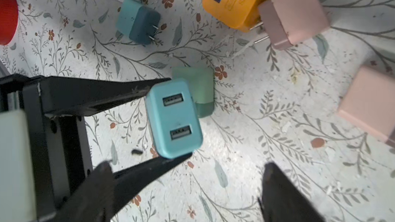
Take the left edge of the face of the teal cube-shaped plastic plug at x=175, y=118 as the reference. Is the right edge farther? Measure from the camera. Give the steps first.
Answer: Normal (right, down, forward): x=0.26, y=-0.06, z=-0.96
Result: yep
